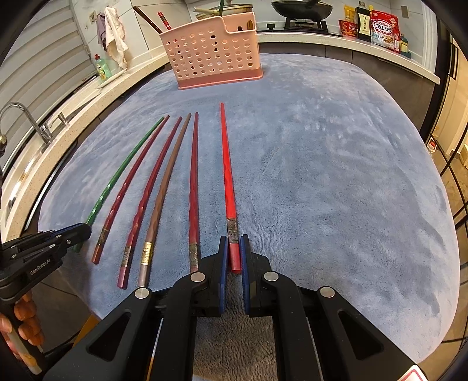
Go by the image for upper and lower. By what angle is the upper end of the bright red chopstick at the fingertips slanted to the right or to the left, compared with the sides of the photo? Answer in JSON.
{"direction": "left", "degrees": 5}

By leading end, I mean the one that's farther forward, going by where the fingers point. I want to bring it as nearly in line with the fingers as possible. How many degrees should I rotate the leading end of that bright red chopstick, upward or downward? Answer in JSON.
{"turn": "down", "degrees": 39}

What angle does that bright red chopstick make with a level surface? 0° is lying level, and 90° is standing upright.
2 deg.

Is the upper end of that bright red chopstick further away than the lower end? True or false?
True.

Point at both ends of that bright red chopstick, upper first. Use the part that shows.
(222, 102) and (236, 273)

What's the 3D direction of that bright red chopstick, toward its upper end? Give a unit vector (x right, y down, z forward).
(-0.08, -0.78, 0.62)

